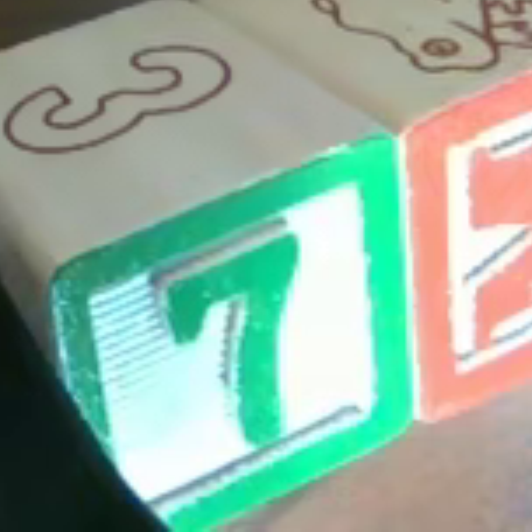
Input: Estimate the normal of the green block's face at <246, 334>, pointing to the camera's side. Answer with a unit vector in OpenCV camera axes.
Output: (0.59, 0.44, -0.68)
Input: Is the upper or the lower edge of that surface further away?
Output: Lower.
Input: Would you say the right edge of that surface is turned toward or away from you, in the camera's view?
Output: Away.
